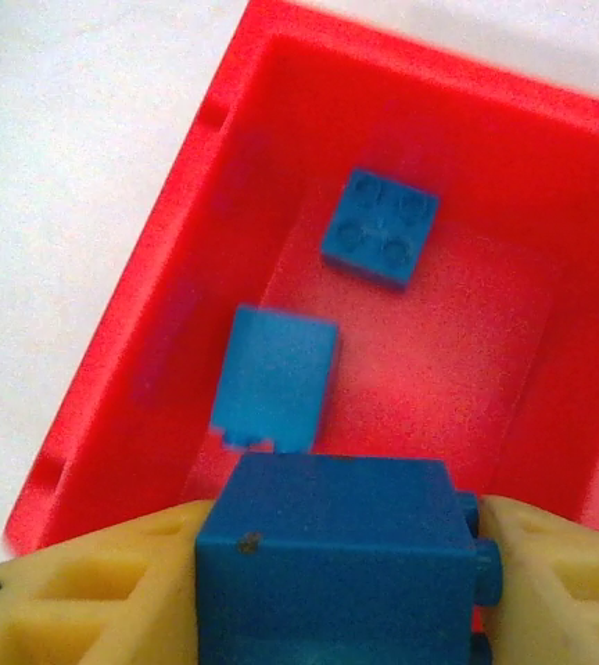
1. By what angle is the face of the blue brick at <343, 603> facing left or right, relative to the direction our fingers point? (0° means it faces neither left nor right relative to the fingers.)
Left by 2 degrees.
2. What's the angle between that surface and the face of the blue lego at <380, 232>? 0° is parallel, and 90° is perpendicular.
13 degrees.
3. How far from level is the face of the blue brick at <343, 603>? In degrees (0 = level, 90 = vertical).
18 degrees.
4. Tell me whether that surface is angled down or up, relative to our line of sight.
Down.
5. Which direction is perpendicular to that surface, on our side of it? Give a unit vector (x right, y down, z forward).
[-0.11, 0.14, -0.98]
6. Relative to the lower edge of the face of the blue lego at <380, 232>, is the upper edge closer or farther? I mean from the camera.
Farther.
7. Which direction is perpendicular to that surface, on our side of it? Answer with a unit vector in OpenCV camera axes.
[-0.11, -0.09, -0.99]
